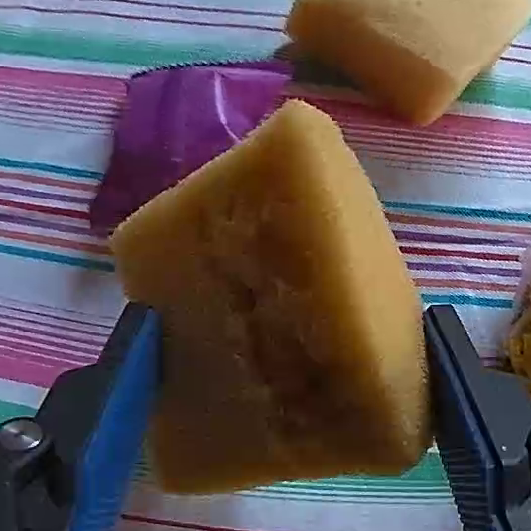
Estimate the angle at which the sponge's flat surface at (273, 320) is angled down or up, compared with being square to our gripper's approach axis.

22° up

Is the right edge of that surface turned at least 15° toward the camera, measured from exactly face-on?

Yep

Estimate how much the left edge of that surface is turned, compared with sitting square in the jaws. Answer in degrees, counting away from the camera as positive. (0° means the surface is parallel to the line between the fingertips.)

26

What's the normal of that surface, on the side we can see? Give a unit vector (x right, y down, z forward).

(-0.46, 0.04, -0.89)

